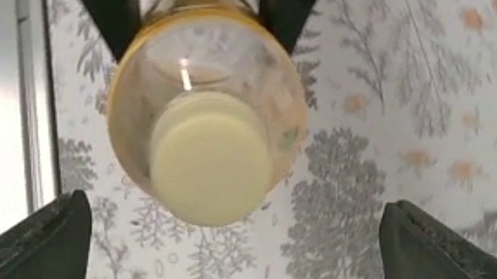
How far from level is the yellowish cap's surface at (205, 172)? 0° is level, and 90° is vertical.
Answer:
38 deg
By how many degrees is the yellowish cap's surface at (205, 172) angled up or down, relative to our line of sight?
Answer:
22 deg down
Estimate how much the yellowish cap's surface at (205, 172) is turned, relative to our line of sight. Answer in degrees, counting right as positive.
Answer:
1
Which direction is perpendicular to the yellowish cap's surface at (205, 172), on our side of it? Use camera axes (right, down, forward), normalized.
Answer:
[0.07, 0.32, -0.94]
